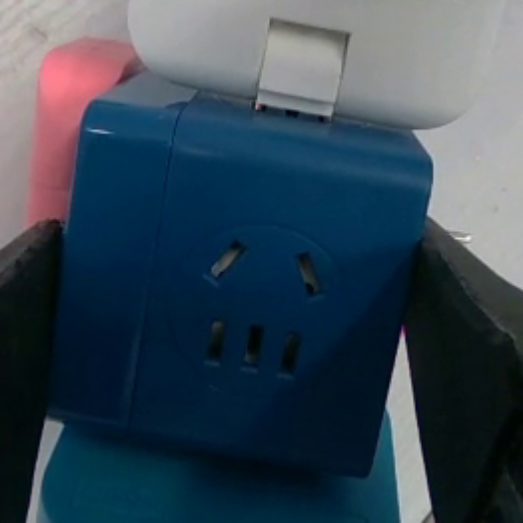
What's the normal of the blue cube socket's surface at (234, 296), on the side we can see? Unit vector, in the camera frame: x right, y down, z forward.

[-0.05, 0.32, -0.95]

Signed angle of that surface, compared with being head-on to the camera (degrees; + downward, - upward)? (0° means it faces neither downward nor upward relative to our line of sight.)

21

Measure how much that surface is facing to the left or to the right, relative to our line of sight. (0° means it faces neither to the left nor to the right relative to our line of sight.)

5 degrees to the left

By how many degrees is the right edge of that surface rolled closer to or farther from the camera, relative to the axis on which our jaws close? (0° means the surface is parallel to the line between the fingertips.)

2 degrees closer to the camera

